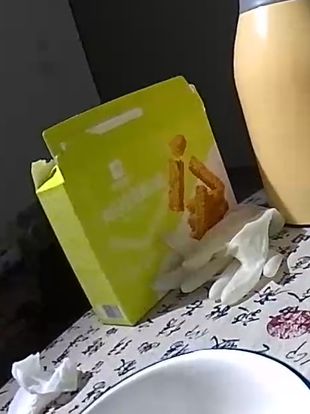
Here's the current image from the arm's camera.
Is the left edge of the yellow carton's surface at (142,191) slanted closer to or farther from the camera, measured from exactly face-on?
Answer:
closer
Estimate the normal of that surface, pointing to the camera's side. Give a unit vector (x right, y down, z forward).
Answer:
(0.68, -0.16, -0.72)
